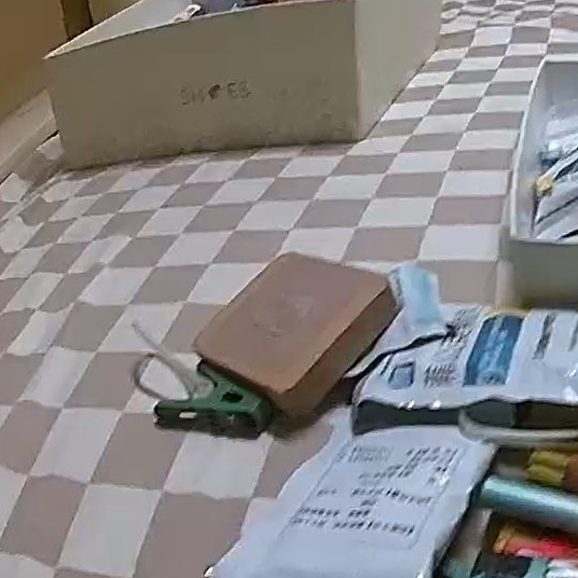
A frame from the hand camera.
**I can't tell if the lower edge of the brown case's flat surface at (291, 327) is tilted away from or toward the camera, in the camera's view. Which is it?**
Toward.

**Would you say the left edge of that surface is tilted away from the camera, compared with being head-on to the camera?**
Yep.

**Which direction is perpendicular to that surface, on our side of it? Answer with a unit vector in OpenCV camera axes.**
[-0.41, -0.73, -0.54]

